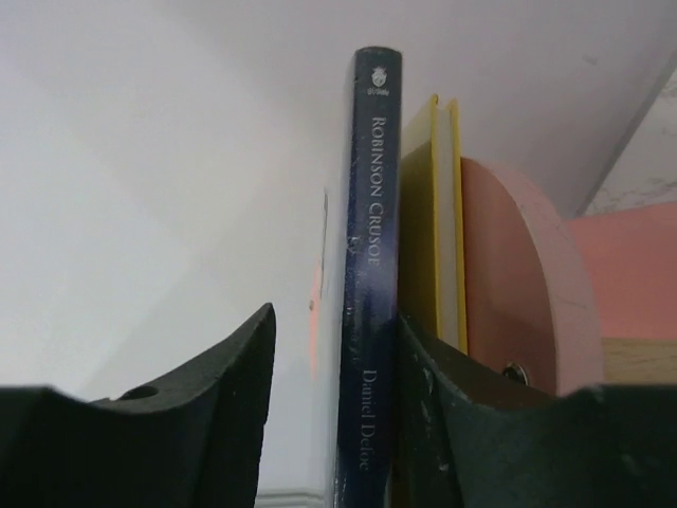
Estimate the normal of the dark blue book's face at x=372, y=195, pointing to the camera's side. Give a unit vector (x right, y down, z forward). x=0.15, y=-0.03, z=-0.99
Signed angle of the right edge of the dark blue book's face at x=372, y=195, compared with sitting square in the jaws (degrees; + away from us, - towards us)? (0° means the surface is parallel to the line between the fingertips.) 8
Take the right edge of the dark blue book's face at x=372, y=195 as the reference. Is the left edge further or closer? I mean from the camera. Closer.
